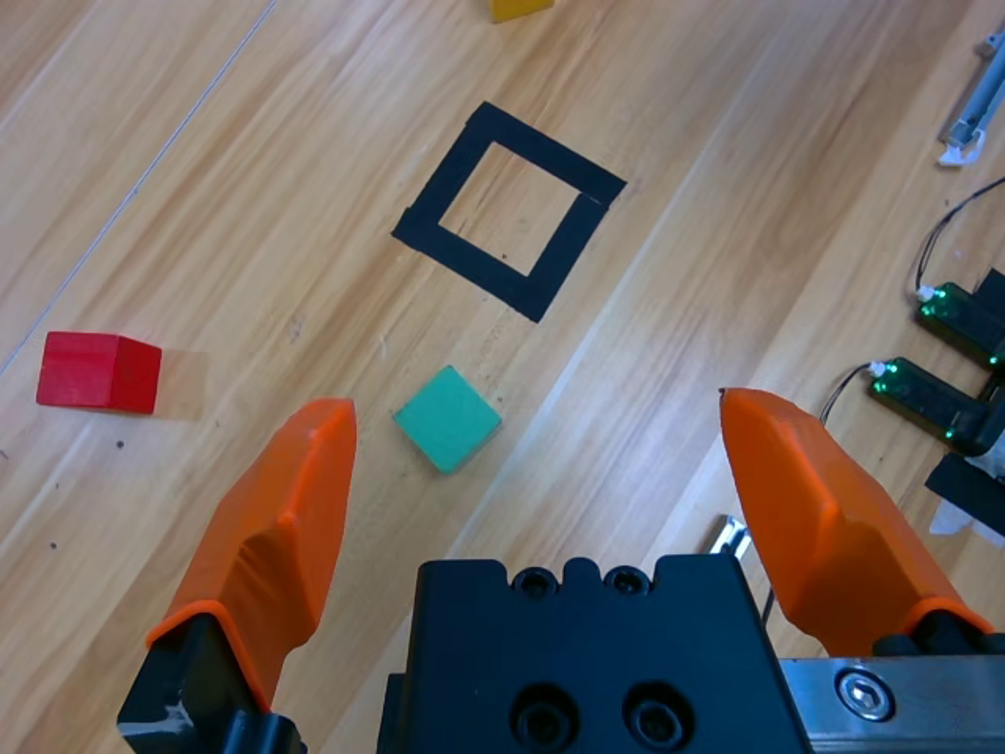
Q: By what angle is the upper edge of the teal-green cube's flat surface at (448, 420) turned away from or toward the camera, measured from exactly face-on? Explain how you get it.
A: Normal (right, down, forward): (-0.04, -0.16, -0.99)
Result: away by 6°
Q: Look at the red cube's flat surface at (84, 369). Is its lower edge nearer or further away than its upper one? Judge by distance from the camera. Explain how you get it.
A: Normal (right, down, forward): (-0.05, -0.15, -0.99)
Result: nearer
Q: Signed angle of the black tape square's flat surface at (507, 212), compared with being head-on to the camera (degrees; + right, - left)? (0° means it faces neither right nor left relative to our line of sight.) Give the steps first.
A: Normal (right, down, forward): (-0.04, -0.15, -0.99)
Result: -2
